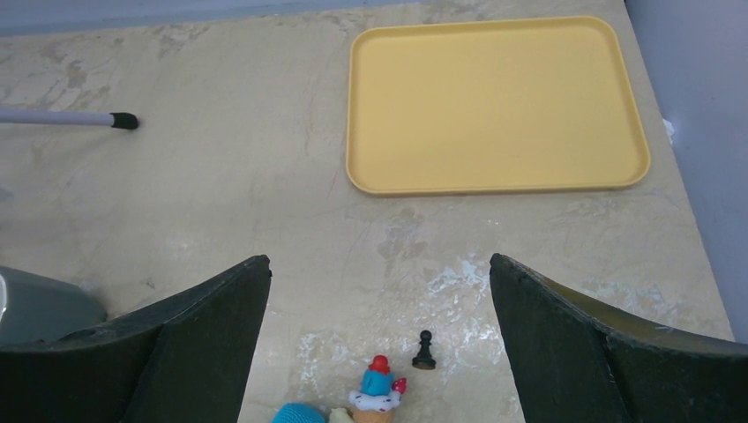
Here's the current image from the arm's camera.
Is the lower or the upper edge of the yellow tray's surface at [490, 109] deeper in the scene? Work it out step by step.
Normal (right, down, forward): x=-0.10, y=-0.36, z=-0.93
Result: upper
